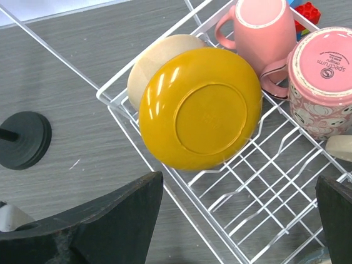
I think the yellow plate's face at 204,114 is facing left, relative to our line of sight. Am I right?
nope
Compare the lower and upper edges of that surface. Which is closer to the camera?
the upper edge
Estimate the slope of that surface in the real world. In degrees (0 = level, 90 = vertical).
59 degrees
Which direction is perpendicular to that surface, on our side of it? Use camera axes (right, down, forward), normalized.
(0.26, 0.41, -0.87)
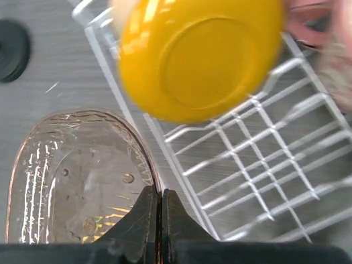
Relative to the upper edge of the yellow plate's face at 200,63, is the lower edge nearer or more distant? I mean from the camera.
more distant
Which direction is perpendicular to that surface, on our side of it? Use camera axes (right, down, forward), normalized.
(0.23, 0.66, -0.72)
